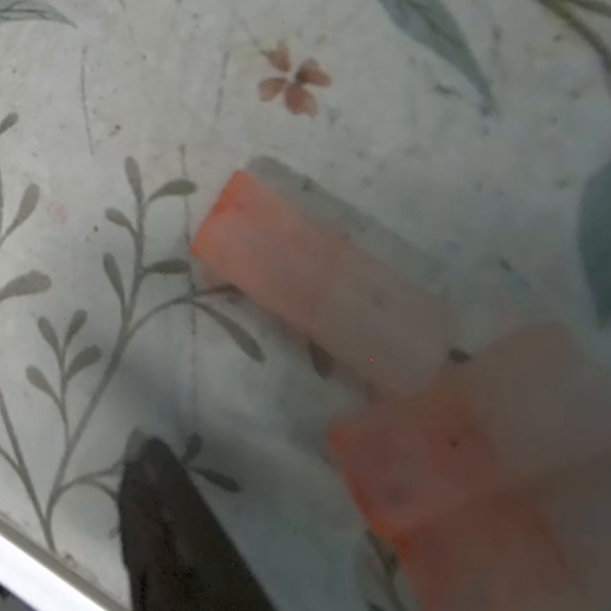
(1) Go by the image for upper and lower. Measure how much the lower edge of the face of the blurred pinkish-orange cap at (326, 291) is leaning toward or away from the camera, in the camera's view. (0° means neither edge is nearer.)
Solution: 14 deg away from the camera
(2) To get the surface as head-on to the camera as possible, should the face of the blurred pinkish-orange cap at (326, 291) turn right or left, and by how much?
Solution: Turn it 1 deg right
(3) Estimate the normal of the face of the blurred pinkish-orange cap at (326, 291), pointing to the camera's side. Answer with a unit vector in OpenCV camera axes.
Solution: [-0.04, 0.26, -0.97]
